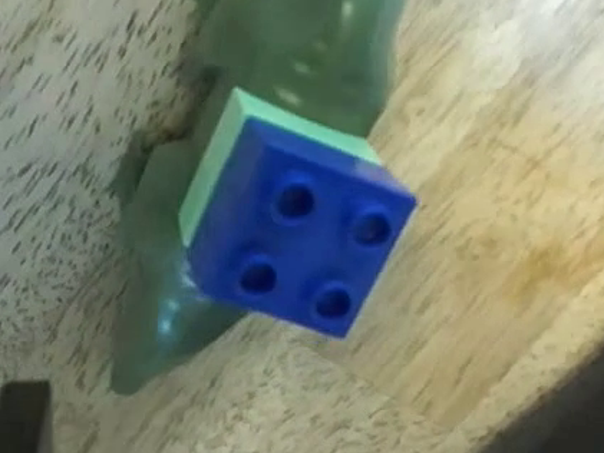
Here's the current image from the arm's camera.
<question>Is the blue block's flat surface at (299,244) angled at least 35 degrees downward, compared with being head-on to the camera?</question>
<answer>No.</answer>
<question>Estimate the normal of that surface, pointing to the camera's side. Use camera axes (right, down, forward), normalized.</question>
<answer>(0.03, 0.30, -0.95)</answer>
